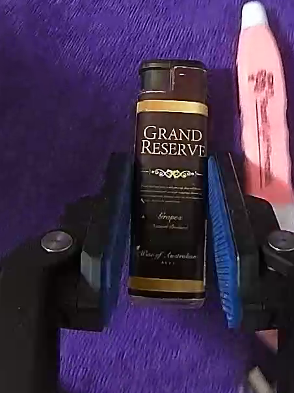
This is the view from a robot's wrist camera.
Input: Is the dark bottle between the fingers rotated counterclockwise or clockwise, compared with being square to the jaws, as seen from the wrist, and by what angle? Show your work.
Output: Ends: upper [174, 60]; lower [164, 306]
Axis, lower to upper (right, down, forward): [0.05, -1.00, 0.06]
Fingers: [0.05, -0.56, 0.83]
Result: clockwise by 3 degrees
